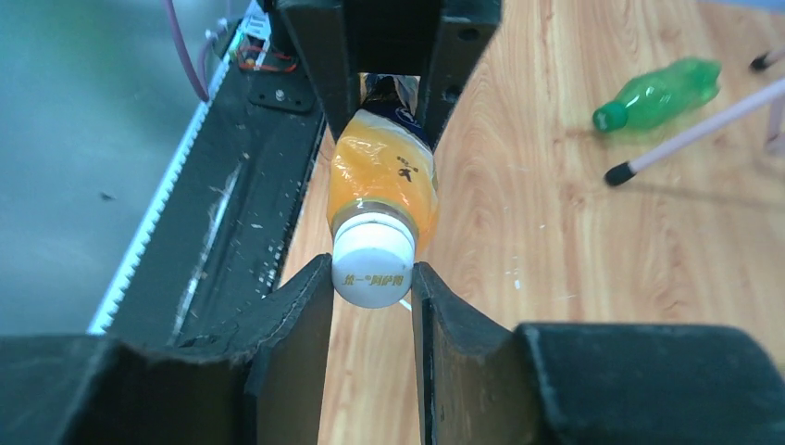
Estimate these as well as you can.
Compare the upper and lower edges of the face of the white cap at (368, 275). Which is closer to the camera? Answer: upper
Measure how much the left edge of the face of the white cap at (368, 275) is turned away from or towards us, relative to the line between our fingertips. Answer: towards by 1°
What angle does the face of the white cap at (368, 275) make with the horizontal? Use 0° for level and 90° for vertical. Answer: 55°
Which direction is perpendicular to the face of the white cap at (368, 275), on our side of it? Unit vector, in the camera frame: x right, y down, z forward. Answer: x=0.01, y=0.46, z=-0.89
